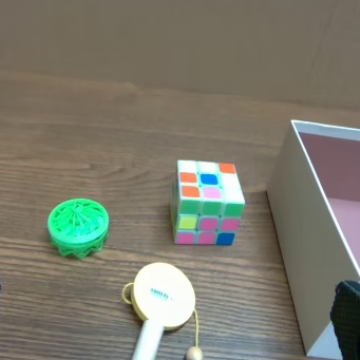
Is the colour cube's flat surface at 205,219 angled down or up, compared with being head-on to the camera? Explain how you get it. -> Normal (right, down, forward): (0.05, 0.62, -0.78)
Result: Down.
